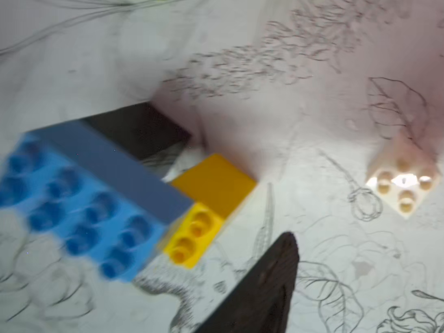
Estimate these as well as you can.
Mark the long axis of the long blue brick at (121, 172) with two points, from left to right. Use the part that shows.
(49, 119) and (181, 216)
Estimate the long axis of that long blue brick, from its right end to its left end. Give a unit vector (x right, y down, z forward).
(-0.76, -0.62, 0.20)
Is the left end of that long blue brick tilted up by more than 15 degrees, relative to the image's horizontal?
yes
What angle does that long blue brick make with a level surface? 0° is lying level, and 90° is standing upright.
1 degree
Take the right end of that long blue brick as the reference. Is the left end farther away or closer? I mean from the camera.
farther away
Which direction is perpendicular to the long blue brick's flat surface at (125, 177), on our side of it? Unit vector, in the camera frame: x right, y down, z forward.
(0.41, -0.69, -0.59)
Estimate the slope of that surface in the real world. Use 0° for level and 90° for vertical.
88 degrees
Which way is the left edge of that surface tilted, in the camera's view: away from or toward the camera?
toward the camera
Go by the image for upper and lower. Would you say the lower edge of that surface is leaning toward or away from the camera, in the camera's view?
toward the camera
